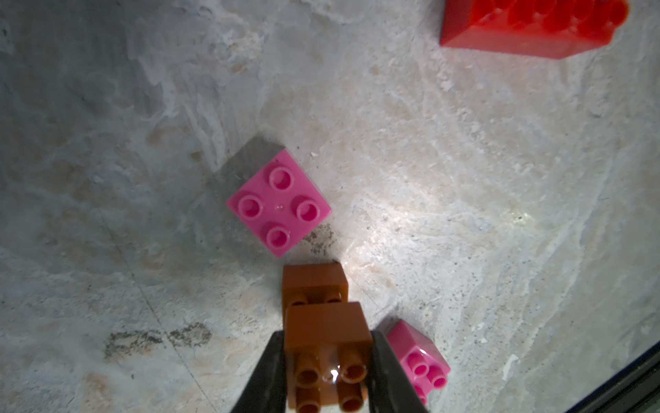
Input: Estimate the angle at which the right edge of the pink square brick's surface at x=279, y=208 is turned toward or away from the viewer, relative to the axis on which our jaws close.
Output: 7 deg away from the viewer
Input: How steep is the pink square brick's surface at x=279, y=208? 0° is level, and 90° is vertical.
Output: 1 deg
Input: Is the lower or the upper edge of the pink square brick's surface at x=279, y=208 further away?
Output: the lower edge
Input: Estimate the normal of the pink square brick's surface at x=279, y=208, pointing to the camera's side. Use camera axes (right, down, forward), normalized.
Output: (0.14, 0.27, -0.95)
